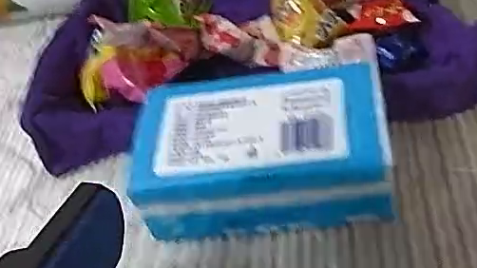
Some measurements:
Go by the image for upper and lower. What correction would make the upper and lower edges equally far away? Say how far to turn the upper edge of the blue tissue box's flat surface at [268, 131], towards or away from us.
Turn it towards us by 42 deg
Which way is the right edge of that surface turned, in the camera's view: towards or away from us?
Towards
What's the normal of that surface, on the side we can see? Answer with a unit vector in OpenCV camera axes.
(-0.25, -0.65, -0.72)
